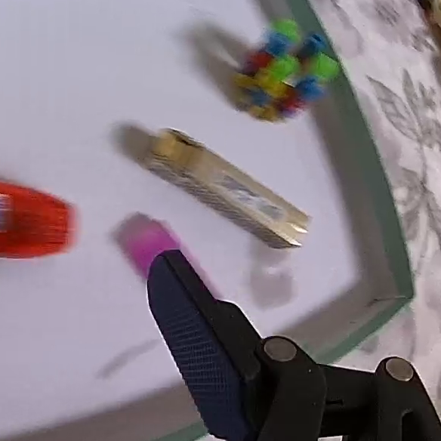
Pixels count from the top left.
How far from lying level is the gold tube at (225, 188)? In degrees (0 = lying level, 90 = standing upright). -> 2 degrees
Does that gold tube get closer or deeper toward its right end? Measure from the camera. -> Deeper
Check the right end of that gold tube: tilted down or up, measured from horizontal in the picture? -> Down
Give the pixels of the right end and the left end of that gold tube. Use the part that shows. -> (303, 241) and (144, 137)
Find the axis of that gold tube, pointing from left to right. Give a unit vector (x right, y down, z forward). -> x=0.81, y=0.51, z=0.29
